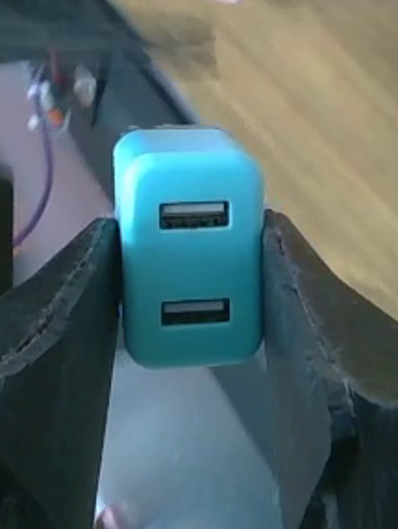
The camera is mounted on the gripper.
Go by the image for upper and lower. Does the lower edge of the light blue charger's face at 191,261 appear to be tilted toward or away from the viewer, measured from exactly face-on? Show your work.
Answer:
Normal (right, down, forward): x=0.03, y=0.29, z=-0.96
Result: away
